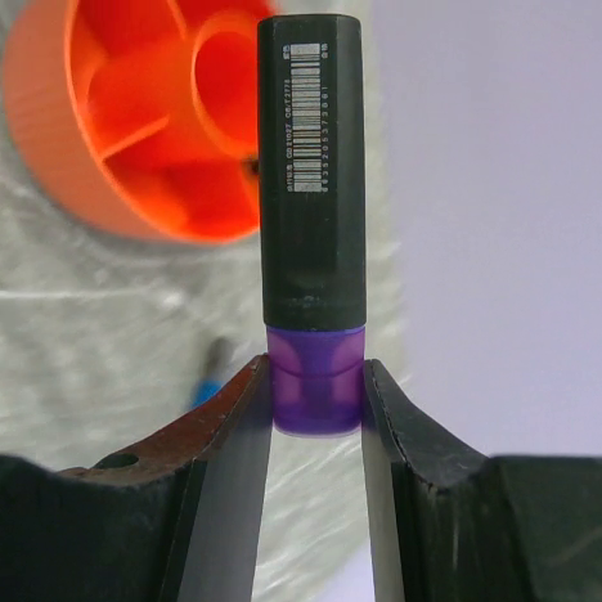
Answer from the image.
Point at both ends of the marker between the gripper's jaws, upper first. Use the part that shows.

(305,14) and (319,435)

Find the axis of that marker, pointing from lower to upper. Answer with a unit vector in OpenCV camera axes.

(-0.04, -0.98, -0.21)

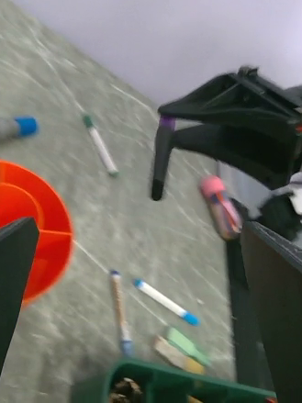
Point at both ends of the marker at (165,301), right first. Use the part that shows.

(198,323) and (134,280)

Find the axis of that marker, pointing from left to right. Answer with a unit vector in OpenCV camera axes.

(0.75, 0.58, 0.32)

